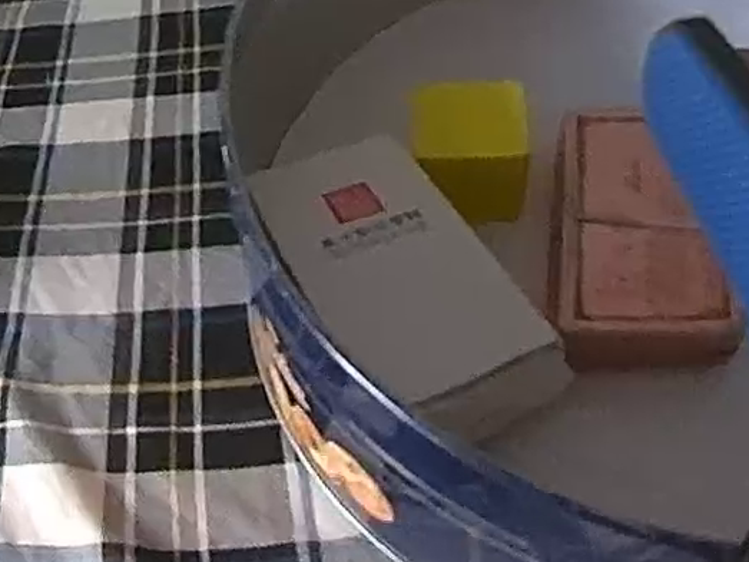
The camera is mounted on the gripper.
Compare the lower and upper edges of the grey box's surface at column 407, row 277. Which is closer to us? lower
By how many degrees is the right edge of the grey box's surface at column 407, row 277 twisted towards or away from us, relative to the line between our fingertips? towards by 3 degrees
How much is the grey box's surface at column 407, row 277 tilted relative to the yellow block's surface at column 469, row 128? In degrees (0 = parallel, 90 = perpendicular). 5 degrees
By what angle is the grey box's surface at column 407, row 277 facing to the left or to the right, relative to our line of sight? right by 2 degrees
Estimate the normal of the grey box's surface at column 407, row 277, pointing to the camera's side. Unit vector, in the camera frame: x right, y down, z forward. (0.01, -0.65, -0.76)
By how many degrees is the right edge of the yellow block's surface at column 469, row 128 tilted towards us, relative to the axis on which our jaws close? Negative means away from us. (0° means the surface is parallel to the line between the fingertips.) 6
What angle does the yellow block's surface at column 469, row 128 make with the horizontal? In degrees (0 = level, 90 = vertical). 2 degrees
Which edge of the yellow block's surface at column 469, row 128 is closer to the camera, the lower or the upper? lower
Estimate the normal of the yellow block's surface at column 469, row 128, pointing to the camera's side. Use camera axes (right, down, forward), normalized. (-0.04, -0.59, -0.81)
